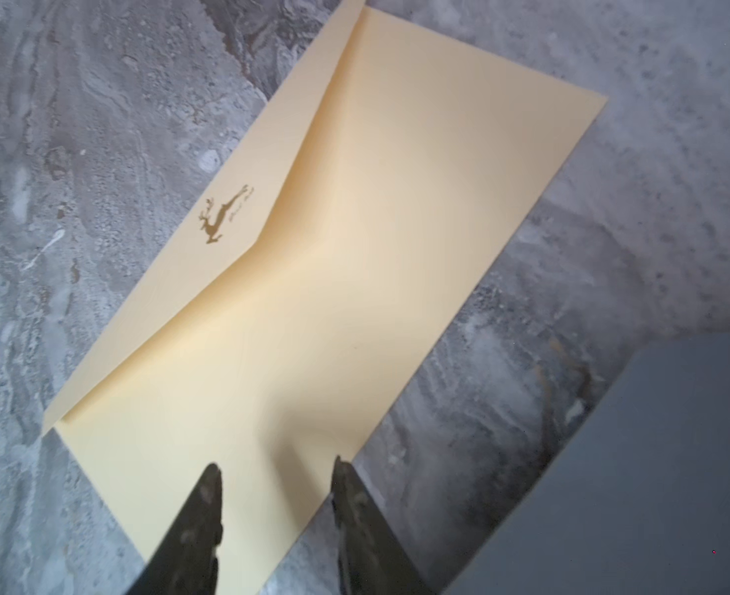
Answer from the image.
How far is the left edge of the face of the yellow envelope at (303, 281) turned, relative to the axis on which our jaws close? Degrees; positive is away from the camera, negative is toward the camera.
14
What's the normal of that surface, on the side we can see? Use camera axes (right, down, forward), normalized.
x=-0.01, y=-0.21, z=-0.98
